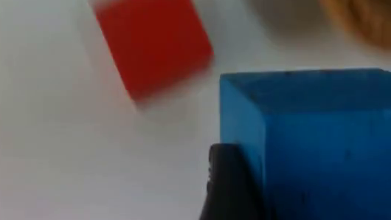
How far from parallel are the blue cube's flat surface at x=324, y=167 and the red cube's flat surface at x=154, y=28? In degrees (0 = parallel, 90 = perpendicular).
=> 10 degrees
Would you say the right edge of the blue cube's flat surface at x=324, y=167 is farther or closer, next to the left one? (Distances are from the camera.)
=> farther
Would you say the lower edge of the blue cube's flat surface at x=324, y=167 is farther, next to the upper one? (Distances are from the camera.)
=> yes
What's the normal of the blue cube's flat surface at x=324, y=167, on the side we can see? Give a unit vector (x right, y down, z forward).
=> [0.08, 0.20, -0.98]
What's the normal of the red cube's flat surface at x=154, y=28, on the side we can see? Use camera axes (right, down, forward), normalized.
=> [-0.01, 0.04, -1.00]
